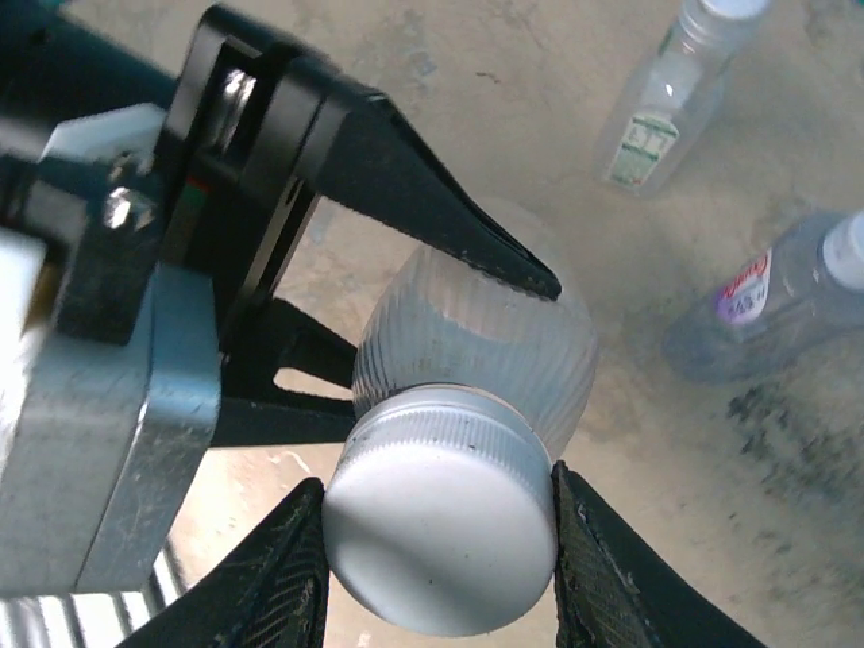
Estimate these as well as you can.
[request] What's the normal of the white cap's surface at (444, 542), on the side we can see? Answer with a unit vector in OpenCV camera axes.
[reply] [-0.11, 0.28, -0.95]
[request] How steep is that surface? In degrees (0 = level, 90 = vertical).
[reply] 33°.
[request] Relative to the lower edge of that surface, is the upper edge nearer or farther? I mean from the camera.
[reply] Nearer.
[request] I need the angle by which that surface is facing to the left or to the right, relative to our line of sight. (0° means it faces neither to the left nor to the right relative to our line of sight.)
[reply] 7° left.
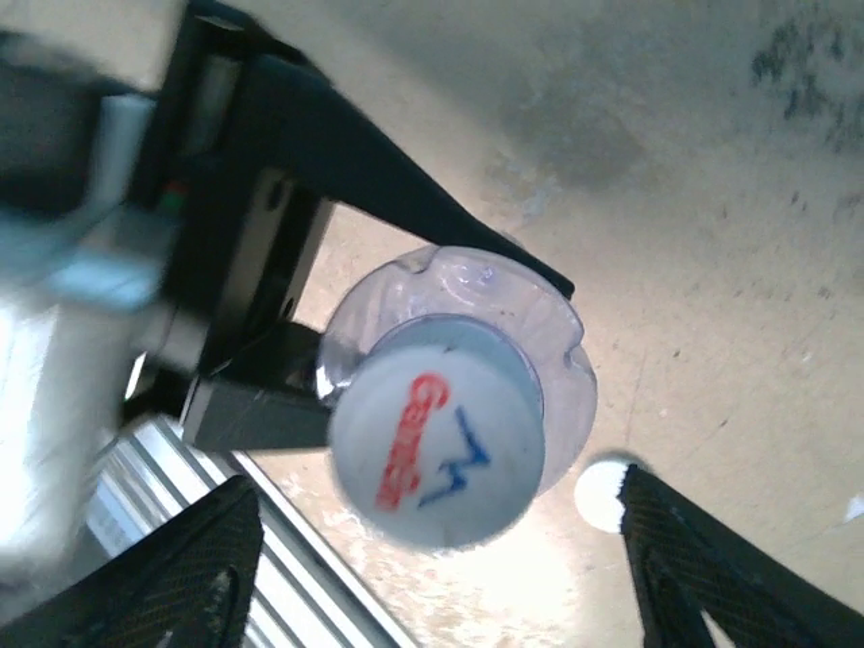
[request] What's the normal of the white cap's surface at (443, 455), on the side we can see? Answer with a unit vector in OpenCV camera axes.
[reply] [-0.08, 0.16, -0.98]
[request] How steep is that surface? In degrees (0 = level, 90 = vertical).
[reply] 18°.
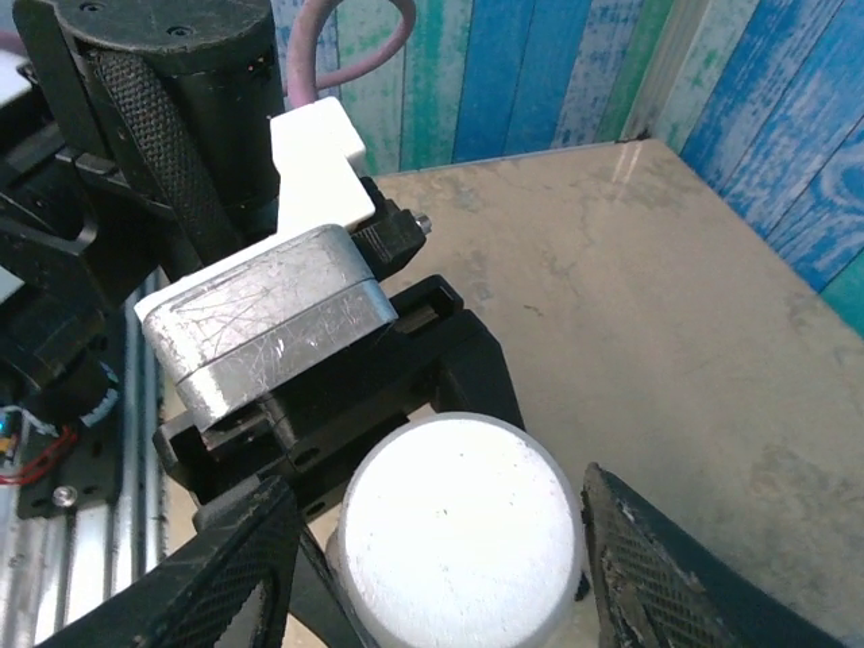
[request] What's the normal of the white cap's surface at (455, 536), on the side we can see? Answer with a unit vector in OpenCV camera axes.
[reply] [-0.03, -0.51, -0.86]
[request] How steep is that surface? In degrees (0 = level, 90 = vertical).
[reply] 9°.
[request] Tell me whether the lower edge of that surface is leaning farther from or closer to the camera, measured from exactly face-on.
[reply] Closer.
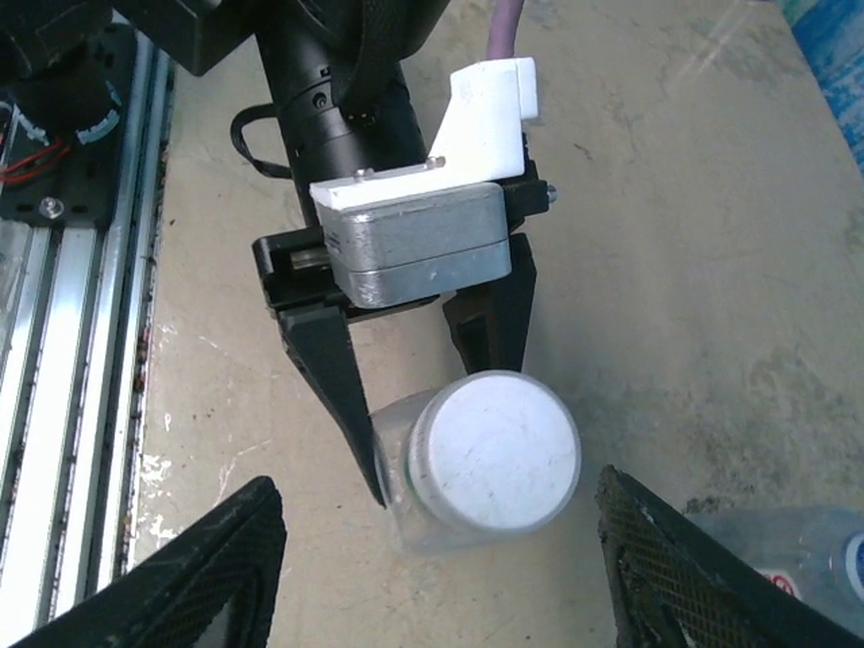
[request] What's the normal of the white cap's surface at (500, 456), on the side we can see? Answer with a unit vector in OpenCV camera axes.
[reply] [0.11, -0.29, -0.95]
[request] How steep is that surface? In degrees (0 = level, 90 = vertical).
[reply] 7°.
